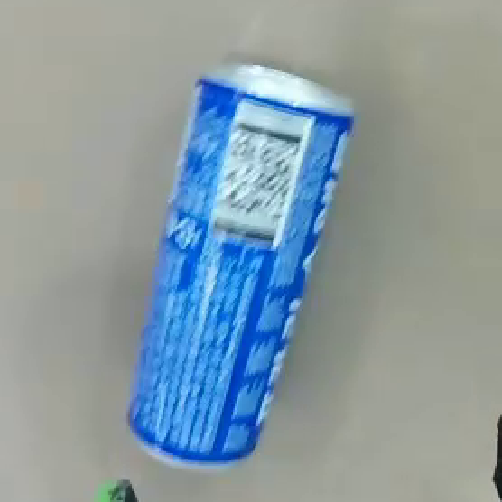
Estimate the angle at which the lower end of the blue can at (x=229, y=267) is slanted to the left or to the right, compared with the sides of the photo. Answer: 14° to the left
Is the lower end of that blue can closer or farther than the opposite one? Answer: farther
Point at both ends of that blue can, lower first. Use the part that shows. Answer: (x=183, y=464) and (x=280, y=70)
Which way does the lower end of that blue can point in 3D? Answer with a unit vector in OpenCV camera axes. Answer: [-0.24, 0.94, 0.25]
